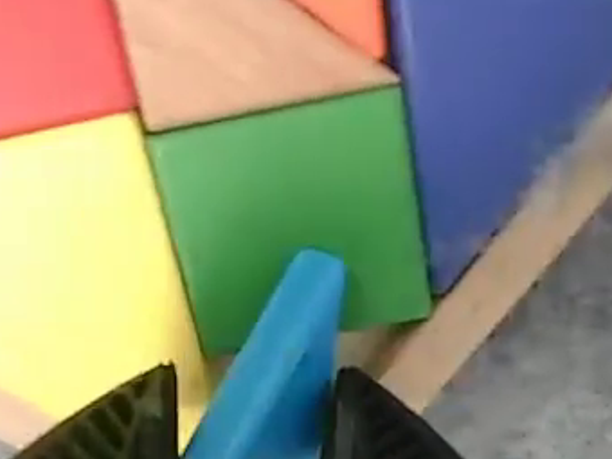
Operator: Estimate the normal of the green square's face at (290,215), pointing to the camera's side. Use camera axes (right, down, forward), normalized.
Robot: (0.05, 0.31, -0.95)
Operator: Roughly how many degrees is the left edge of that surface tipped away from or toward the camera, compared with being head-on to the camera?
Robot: Toward the camera by 2 degrees
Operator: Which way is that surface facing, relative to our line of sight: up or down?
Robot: Down
